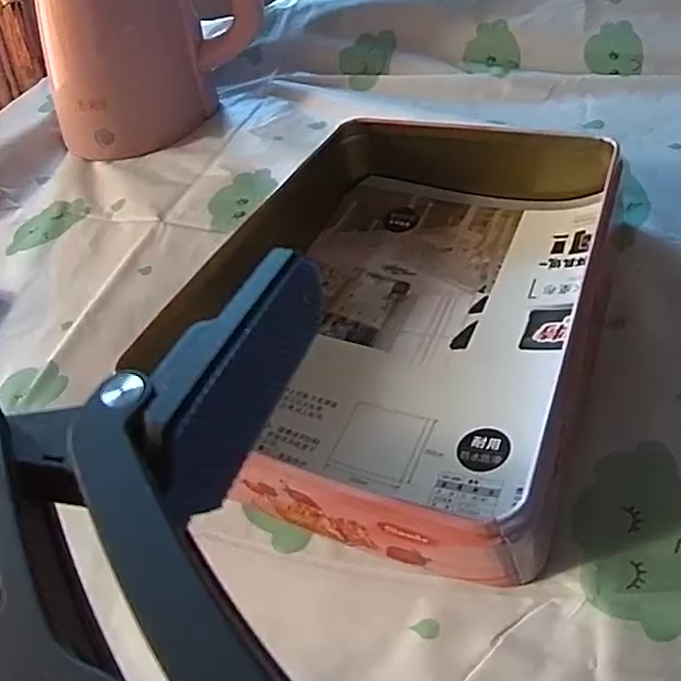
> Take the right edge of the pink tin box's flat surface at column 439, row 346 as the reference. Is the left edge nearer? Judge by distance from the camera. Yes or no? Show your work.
Normal (right, down, forward): [-0.26, -0.67, -0.70]
Result: No
